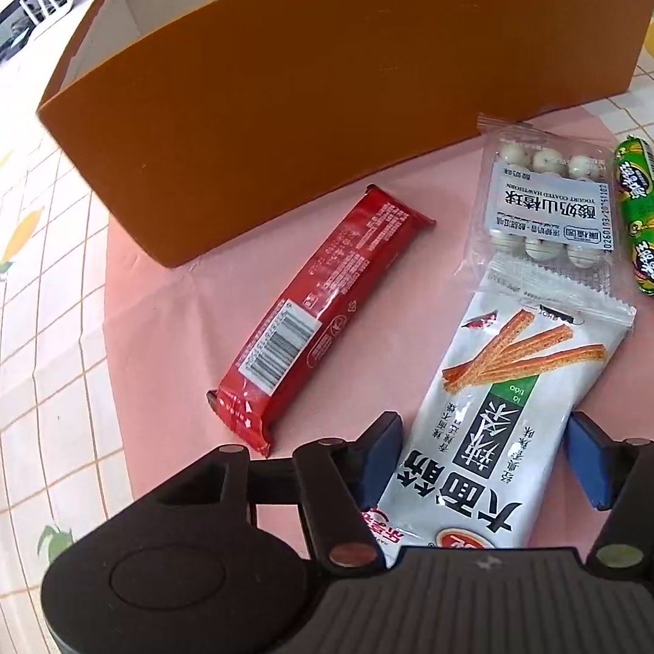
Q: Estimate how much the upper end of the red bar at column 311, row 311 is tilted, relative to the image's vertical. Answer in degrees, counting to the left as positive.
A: -35
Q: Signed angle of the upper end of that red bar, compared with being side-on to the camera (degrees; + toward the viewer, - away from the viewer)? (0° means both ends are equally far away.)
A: -10
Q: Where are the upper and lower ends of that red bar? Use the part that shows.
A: column 400, row 194 and column 230, row 433
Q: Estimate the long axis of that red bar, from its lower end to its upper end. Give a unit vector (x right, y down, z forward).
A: x=0.57, y=-0.80, z=0.15
